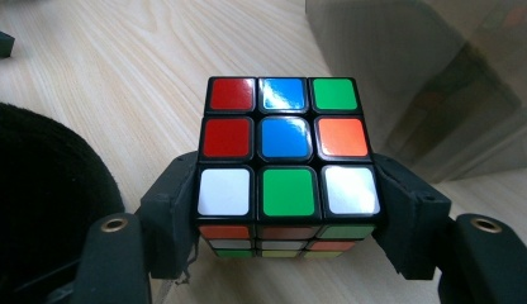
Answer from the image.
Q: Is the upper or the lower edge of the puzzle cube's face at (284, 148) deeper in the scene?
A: upper
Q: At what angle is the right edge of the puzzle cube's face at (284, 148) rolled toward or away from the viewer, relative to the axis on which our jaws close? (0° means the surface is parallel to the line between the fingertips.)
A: 1° toward
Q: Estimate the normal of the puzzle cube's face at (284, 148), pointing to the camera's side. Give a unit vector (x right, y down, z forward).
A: (0.01, -0.42, -0.91)
